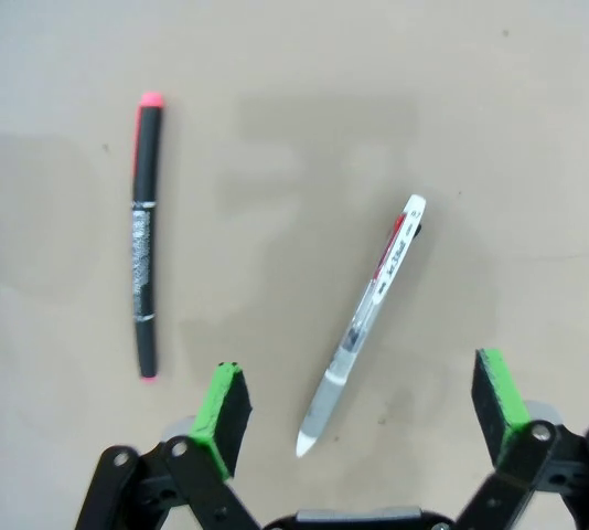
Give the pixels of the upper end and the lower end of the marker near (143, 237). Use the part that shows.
(153, 93) and (150, 381)
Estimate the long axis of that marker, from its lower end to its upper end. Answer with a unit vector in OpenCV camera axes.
x=0.08, y=-0.97, z=-0.22
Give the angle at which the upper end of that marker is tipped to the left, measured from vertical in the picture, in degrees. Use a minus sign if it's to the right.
-1
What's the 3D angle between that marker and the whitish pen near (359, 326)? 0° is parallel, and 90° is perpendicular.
17 degrees.
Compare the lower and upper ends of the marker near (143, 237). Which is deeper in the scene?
Lower.
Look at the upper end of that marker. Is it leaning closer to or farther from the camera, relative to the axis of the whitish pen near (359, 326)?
Farther.
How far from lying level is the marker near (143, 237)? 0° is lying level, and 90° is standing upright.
0 degrees.
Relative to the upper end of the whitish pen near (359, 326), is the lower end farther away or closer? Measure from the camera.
Farther away.
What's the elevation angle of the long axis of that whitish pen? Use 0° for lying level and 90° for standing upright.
3 degrees.
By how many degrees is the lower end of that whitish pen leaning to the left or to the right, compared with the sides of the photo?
Left by 25 degrees.
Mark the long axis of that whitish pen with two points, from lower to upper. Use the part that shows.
(298, 456) and (419, 196)
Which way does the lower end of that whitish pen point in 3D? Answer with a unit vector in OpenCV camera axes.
x=-0.36, y=0.90, z=0.26
